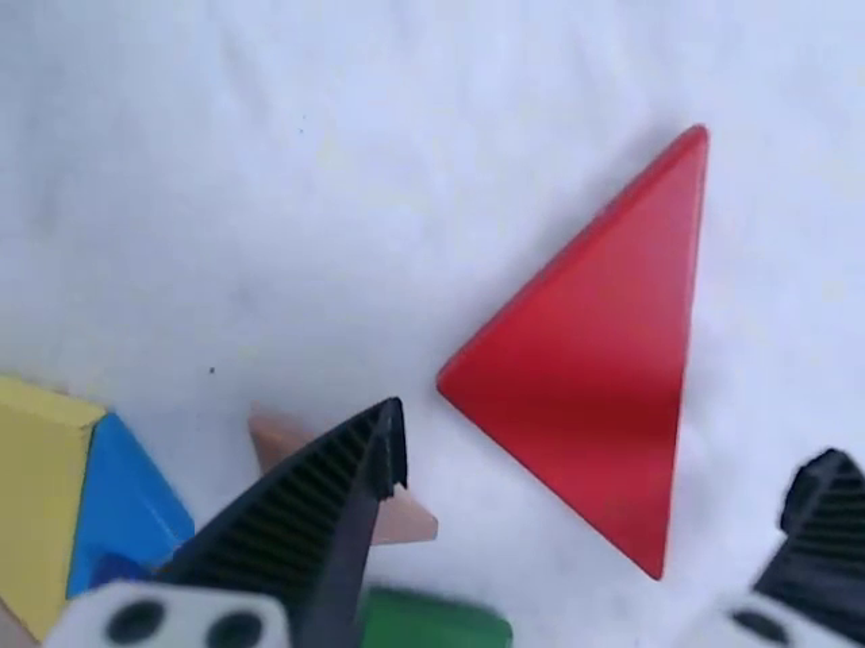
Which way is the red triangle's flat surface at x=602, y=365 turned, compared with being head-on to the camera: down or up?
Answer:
down
